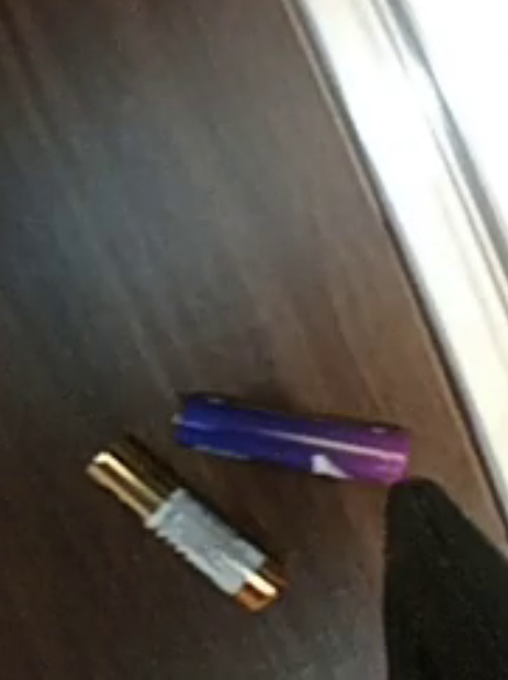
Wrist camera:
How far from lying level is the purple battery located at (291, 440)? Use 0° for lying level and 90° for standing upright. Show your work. Ends: right (408, 460); left (175, 417)
Axis, left to right (right, down, forward): [0.98, 0.19, -0.09]
Up: [-0.14, 0.12, -0.98]
Result: 1°
